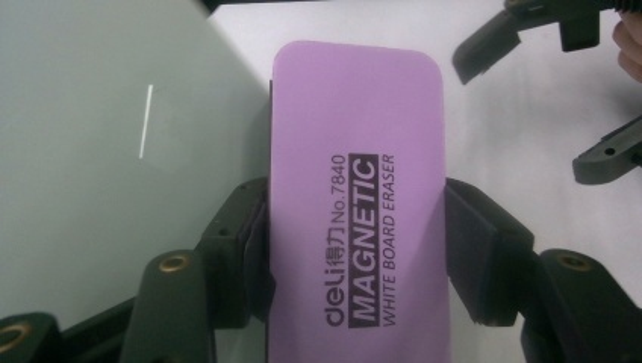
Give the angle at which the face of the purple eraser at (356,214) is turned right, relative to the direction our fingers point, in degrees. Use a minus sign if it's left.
10

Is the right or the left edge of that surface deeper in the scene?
Right.

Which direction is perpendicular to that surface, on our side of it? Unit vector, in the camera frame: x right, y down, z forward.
(0.16, -0.12, -0.98)

